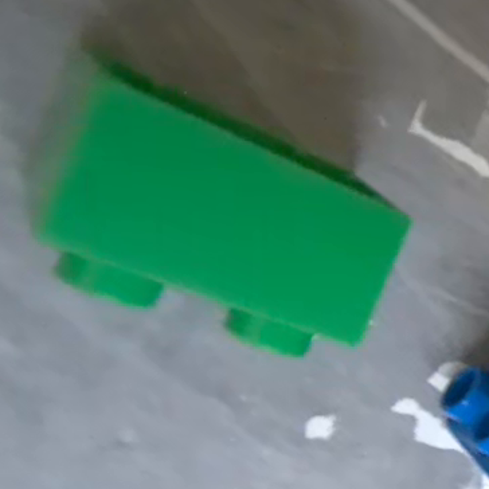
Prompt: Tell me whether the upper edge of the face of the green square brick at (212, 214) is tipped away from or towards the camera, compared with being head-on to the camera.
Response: towards the camera

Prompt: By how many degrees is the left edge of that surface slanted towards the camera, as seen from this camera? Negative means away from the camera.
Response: 6

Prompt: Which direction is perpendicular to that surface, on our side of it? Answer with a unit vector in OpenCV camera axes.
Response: (0.12, 0.20, -0.97)

